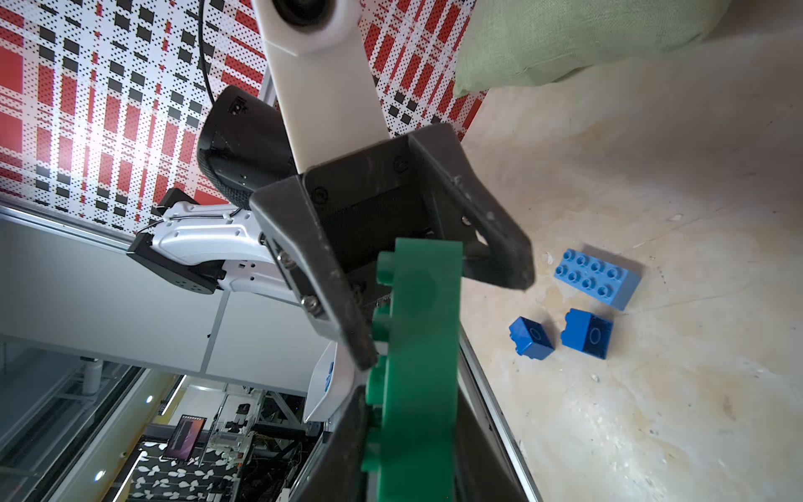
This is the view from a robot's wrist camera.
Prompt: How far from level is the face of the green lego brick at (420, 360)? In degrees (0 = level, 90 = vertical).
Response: 69°.

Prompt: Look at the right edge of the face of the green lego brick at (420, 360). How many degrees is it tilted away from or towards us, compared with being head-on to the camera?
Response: Away by 6°.

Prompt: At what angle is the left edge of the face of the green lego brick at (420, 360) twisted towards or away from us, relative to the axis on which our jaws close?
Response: Towards by 3°.

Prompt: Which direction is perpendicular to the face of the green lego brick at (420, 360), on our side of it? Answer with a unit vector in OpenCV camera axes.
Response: x=0.03, y=-0.14, z=-0.99

